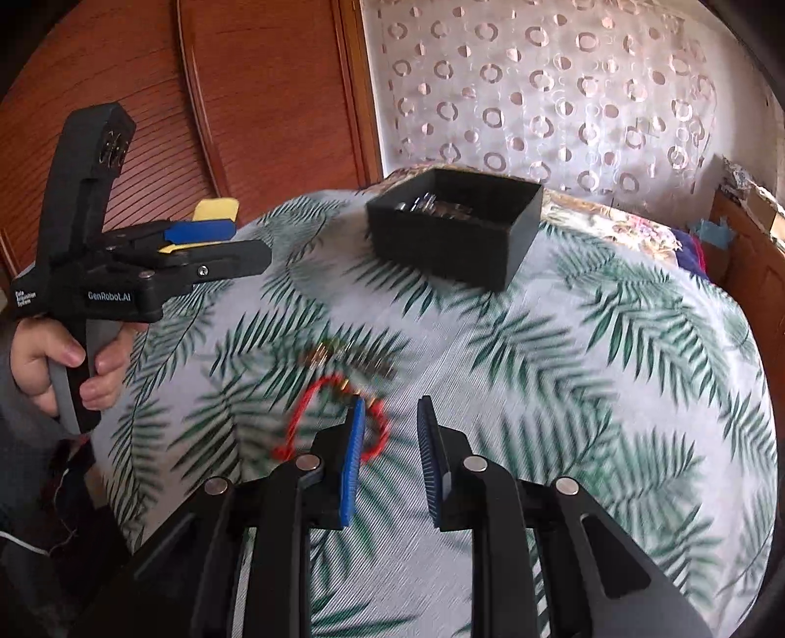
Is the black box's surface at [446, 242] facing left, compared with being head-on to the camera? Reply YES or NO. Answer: YES
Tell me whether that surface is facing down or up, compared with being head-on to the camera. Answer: Down.
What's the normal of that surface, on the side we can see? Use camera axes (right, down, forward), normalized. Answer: (-0.57, 0.62, -0.54)
